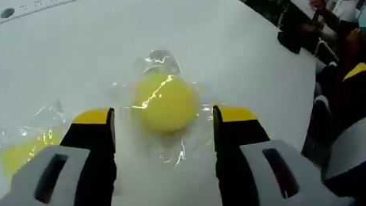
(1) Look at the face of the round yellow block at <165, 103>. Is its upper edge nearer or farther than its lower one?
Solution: farther
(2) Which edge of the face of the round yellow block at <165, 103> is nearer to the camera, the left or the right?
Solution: left
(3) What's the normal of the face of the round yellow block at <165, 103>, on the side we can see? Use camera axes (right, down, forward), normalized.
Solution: [0.32, -0.37, -0.87]
